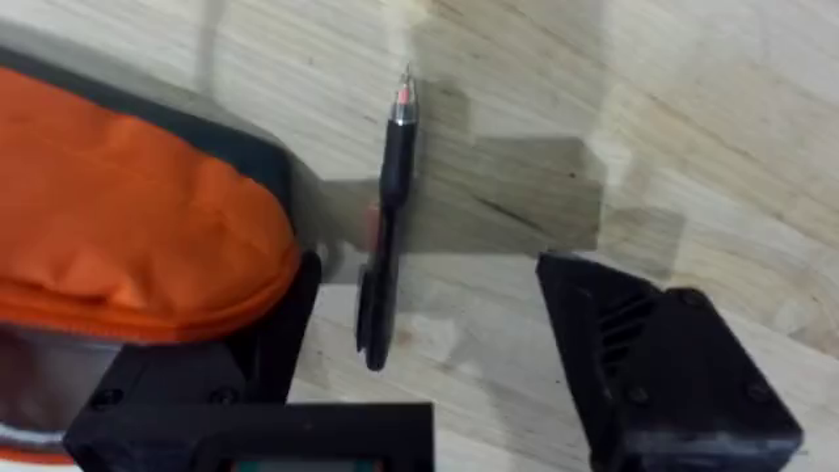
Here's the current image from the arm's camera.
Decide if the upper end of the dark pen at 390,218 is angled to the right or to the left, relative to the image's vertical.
Right.

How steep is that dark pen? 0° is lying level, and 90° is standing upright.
1 degree.

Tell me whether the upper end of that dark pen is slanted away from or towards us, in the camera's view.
Towards.

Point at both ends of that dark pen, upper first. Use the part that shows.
413,65 and 368,369

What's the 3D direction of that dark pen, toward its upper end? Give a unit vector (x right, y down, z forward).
[0.16, -0.86, -0.49]

